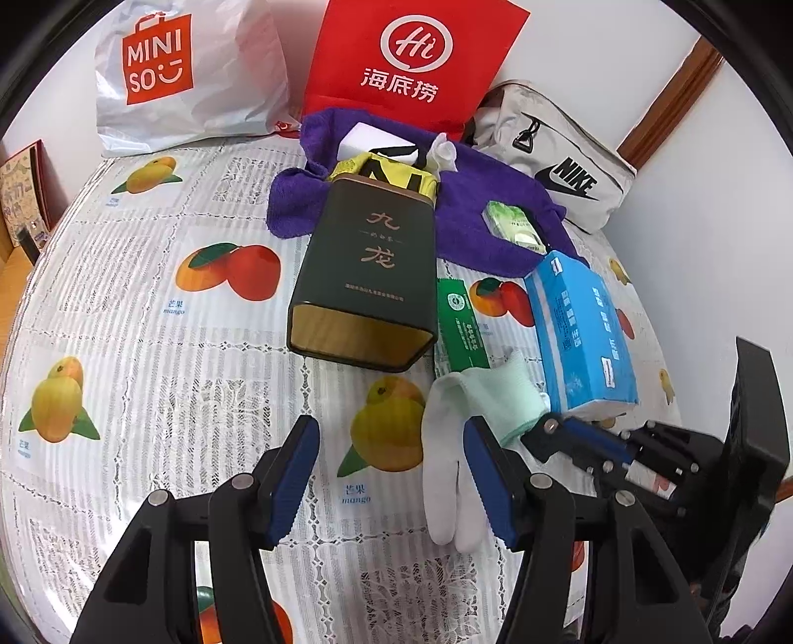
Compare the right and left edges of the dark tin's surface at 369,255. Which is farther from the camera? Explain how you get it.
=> Normal (right, down, forward): [0.33, -0.48, -0.82]
Result: the right edge
